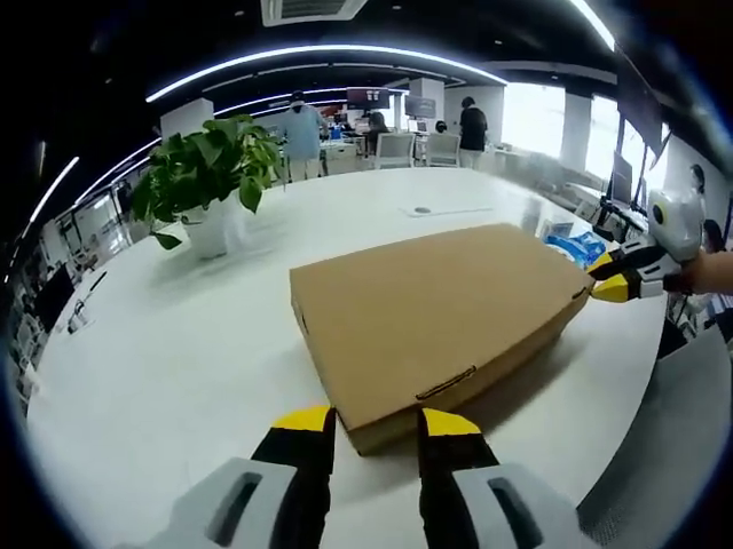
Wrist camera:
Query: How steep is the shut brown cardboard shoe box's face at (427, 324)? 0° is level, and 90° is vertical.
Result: 1 deg
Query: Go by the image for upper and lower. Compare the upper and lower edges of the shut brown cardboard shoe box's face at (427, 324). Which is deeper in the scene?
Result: upper
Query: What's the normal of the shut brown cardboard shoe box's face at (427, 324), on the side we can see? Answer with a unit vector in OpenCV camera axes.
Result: (-0.05, -0.81, -0.58)
